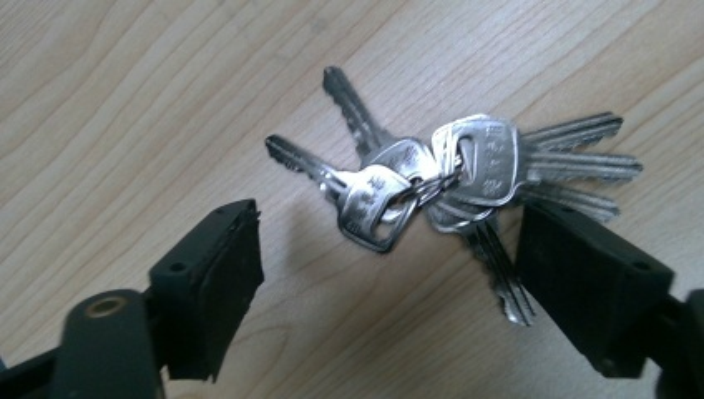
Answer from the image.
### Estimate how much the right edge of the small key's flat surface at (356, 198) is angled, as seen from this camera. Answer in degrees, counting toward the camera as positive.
14

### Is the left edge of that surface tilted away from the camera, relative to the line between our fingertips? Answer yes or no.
Yes.

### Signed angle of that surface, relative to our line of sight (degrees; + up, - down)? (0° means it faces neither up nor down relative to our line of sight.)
0

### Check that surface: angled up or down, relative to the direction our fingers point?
Up.

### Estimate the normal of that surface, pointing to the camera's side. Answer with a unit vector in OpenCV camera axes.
x=-0.25, y=-0.01, z=-0.97

